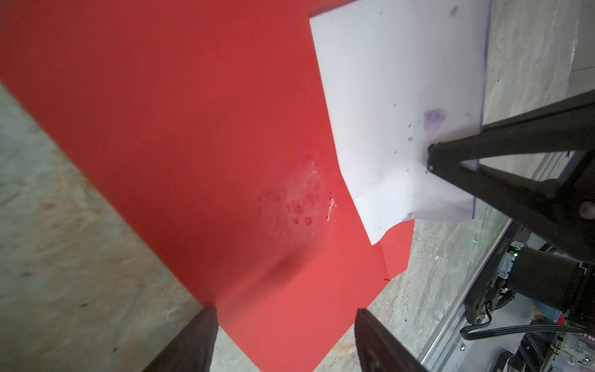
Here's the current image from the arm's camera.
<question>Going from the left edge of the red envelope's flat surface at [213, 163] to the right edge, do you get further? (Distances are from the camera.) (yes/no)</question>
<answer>yes</answer>
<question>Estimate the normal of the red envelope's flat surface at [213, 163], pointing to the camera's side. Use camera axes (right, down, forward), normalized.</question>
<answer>[0.51, 0.19, -0.84]</answer>
